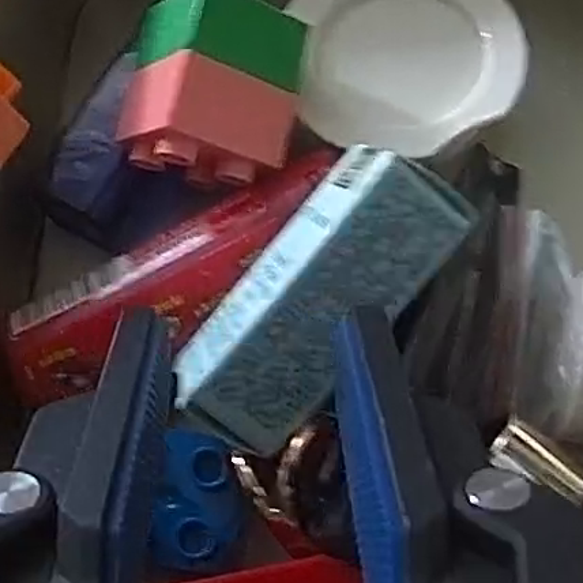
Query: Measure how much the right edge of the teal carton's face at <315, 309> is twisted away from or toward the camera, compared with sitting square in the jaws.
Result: 9 degrees away
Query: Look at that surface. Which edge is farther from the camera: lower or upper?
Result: lower
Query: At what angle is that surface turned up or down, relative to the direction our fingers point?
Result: 13 degrees up
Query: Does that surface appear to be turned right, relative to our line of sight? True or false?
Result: true
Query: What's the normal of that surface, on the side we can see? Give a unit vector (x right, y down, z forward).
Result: [0.21, 0.23, -0.95]
